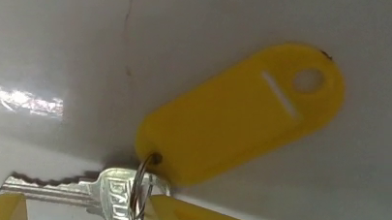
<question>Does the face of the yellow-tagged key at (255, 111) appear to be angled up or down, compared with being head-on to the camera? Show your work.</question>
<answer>Normal (right, down, forward): x=-0.04, y=0.34, z=-0.94
Result: down</answer>
